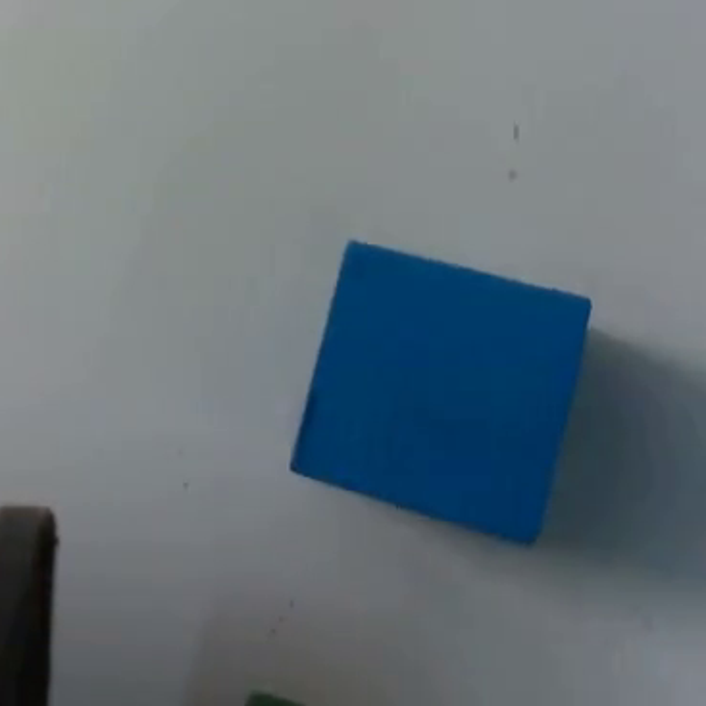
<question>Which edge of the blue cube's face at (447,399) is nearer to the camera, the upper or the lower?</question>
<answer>lower</answer>
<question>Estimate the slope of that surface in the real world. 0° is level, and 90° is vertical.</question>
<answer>6°</answer>
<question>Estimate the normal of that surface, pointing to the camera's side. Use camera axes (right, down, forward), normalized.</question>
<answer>(-0.10, -0.19, -0.98)</answer>
